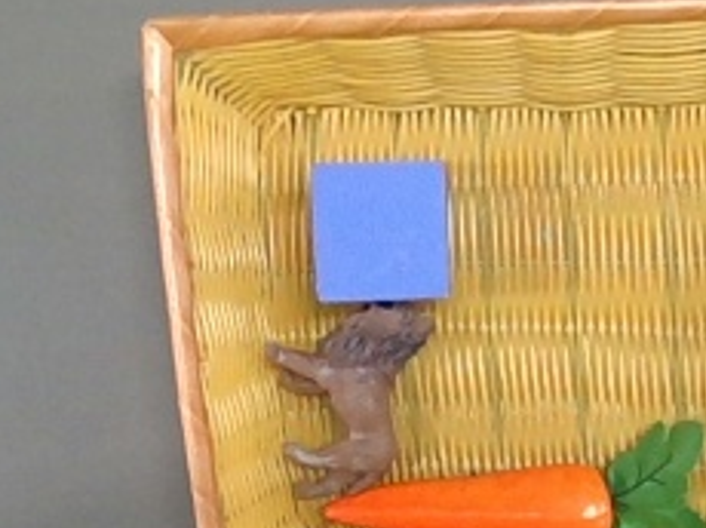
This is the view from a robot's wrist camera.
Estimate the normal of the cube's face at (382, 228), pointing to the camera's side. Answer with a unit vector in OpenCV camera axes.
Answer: [-0.17, -0.03, -0.98]
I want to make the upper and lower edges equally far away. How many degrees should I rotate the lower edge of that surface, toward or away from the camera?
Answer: turn it 3° away from the camera
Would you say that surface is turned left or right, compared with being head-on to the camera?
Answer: left
